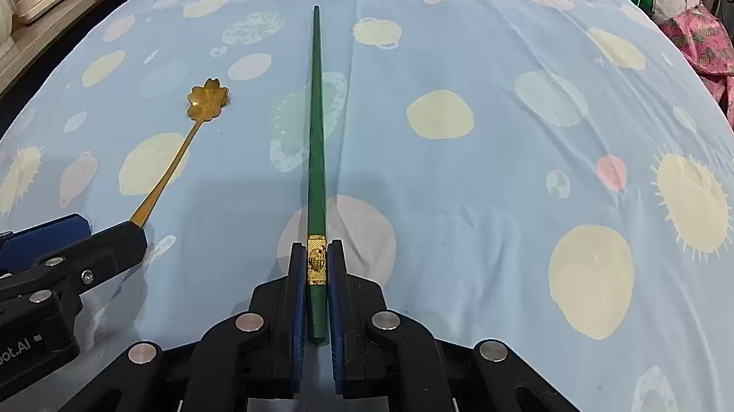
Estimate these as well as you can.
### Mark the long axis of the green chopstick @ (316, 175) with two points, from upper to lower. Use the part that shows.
(316, 6) and (317, 345)

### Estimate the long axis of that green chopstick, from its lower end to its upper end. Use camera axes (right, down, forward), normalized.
(-0.09, -0.81, 0.58)

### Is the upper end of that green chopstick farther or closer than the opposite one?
Farther.

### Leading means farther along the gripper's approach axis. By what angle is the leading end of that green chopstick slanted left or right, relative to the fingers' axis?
0°.

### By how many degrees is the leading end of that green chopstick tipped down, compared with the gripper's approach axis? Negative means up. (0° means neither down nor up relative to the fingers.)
-33

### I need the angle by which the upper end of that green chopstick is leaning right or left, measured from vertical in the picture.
0°.

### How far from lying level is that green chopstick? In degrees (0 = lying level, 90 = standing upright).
3°.

